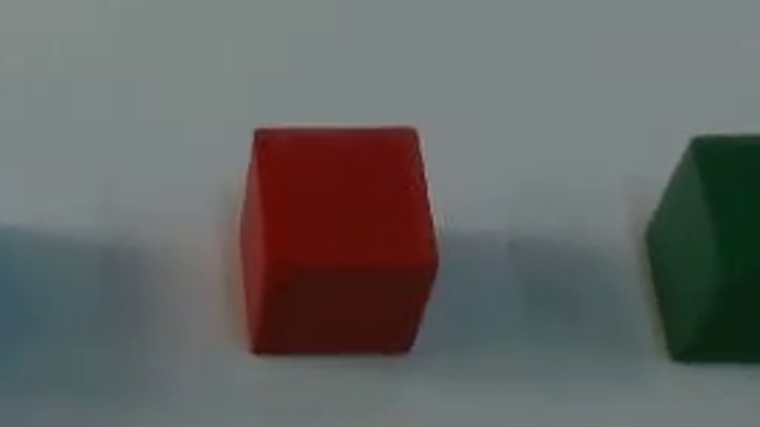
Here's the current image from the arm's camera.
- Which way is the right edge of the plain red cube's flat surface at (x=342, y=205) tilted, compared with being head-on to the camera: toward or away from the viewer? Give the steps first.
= Normal (right, down, forward): [0.14, -0.56, -0.81]
Result: Away.
